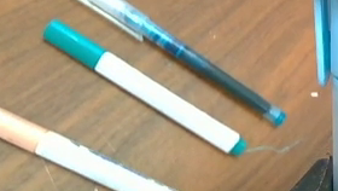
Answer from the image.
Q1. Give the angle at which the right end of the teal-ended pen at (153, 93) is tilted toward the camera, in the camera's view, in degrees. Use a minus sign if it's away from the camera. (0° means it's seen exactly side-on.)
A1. 4

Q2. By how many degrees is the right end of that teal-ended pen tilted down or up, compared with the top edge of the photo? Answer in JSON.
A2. {"direction": "down", "degrees": 32}

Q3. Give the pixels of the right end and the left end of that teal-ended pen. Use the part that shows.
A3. (244, 149) and (45, 27)

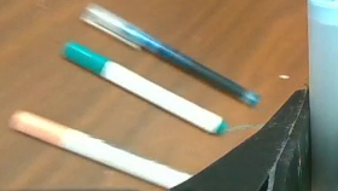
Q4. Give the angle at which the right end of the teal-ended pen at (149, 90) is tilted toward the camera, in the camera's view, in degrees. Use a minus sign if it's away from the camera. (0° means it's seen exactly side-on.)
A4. 5

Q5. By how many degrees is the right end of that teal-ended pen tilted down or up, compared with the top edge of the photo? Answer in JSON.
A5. {"direction": "down", "degrees": 27}

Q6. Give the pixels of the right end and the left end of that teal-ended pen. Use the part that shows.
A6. (225, 130) and (63, 46)

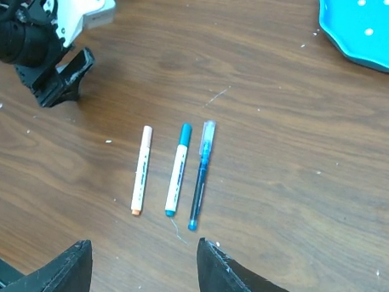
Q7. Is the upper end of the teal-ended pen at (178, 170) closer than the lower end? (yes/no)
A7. no

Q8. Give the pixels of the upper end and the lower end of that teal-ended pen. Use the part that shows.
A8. (187, 123) and (168, 216)

